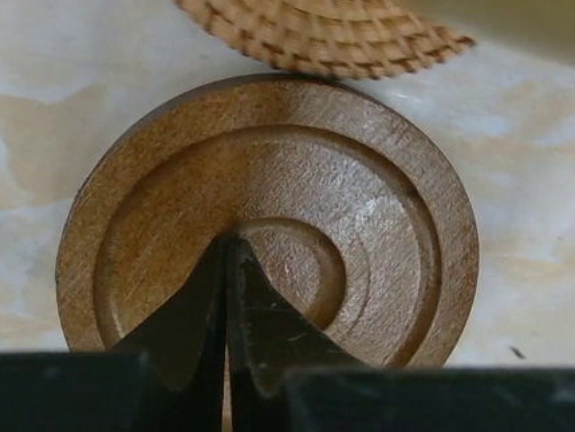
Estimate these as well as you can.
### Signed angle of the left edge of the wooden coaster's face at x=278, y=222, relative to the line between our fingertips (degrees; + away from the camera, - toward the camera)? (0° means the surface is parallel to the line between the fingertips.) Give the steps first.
Normal (right, down, forward): x=0.15, y=0.36, z=-0.92
Line between the fingertips: x=0.99, y=0.00, z=0.10
Result: -3

